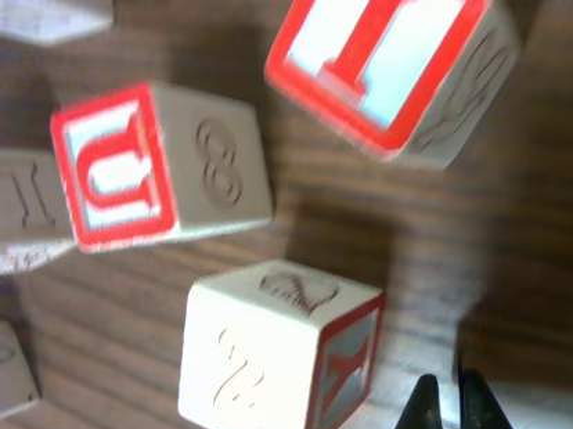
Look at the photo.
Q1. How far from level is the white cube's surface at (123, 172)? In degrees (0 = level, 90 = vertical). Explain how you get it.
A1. Normal (right, down, forward): x=-0.59, y=0.07, z=-0.80
Up: x=-0.59, y=0.06, z=-0.80
Result: 1°

